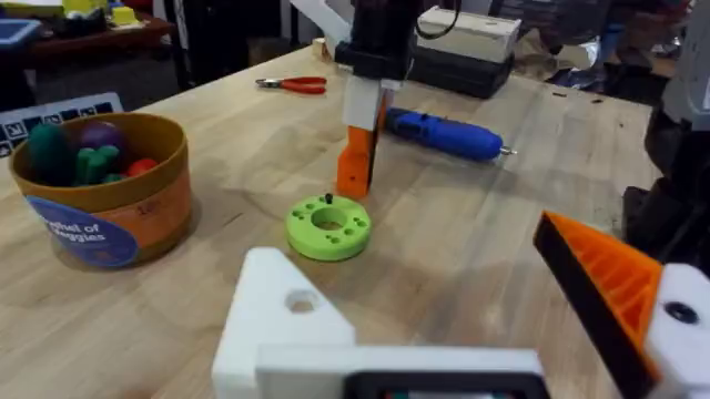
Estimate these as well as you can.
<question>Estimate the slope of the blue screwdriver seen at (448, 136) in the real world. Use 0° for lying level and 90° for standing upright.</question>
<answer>1°</answer>
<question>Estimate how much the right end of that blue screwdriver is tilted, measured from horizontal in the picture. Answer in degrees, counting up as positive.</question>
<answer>-15</answer>
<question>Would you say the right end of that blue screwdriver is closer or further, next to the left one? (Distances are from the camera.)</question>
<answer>closer</answer>
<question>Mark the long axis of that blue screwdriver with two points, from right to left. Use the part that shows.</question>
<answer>(515, 155) and (385, 119)</answer>
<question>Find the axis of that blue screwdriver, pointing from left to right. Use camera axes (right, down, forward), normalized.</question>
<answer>(0.86, 0.32, -0.38)</answer>
